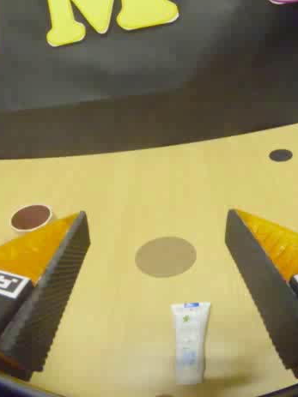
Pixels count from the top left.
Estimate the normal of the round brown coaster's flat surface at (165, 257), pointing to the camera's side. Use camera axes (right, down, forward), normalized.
x=-0.23, y=-0.77, z=-0.60

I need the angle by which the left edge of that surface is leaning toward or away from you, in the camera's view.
away by 14°

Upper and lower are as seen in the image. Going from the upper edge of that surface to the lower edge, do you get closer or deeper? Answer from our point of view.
closer

